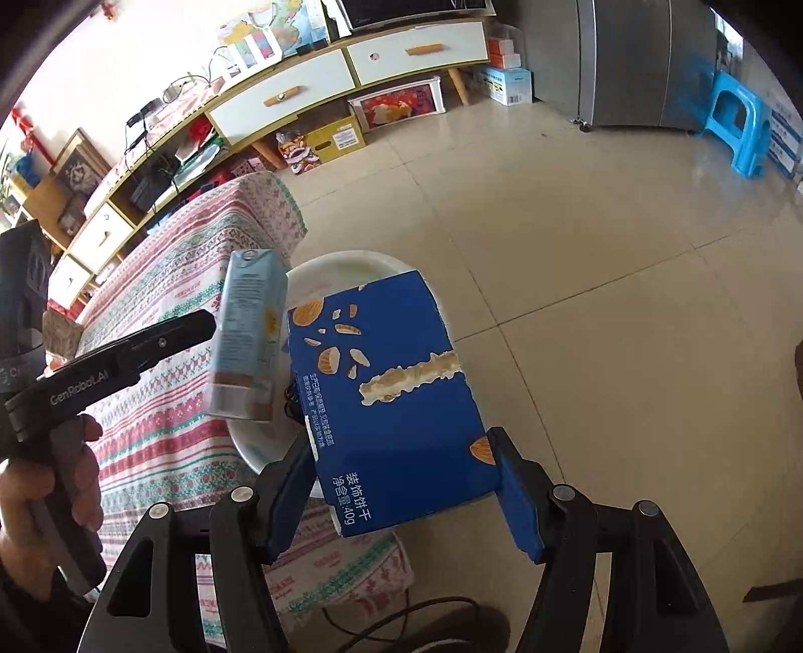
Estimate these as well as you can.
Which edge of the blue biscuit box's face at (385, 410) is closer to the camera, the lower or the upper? Lower.
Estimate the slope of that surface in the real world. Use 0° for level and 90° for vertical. 12°.
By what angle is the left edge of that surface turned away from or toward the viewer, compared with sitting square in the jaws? 1° away.
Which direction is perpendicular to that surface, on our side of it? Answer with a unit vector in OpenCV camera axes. x=-0.02, y=-0.49, z=-0.87
